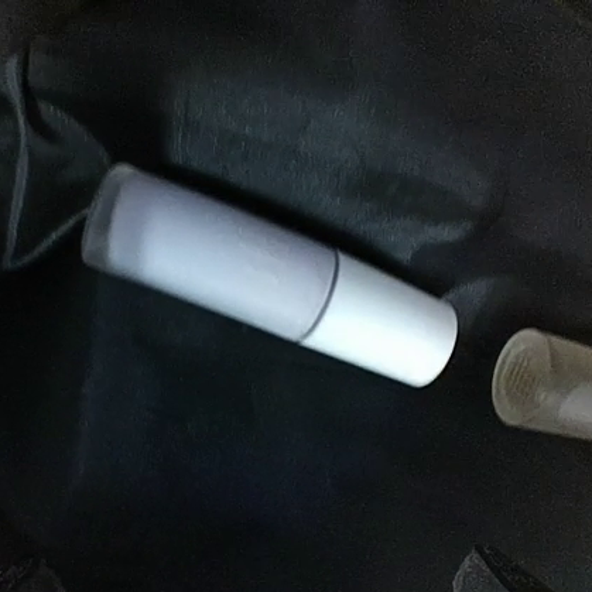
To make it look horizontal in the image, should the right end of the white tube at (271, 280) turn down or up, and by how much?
turn it 24 degrees up
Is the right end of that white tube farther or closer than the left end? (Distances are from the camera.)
farther
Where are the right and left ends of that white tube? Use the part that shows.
(447, 361) and (92, 205)
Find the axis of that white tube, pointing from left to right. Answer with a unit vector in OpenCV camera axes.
x=0.89, y=0.39, z=0.23
